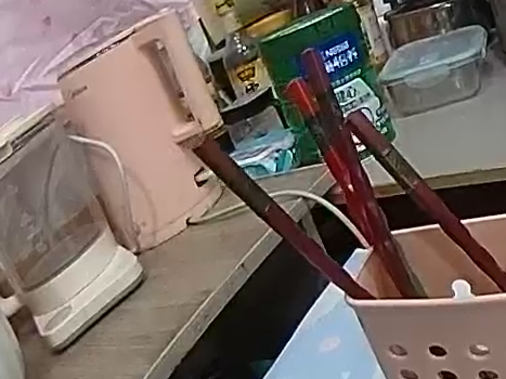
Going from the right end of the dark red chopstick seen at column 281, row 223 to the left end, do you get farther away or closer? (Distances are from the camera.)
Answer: closer
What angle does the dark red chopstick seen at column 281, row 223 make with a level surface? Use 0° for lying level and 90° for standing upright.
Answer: 69°
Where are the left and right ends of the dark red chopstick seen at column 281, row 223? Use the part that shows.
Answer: column 196, row 139 and column 369, row 305
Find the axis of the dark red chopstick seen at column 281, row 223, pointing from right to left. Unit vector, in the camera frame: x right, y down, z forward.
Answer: [-0.69, -0.64, -0.33]
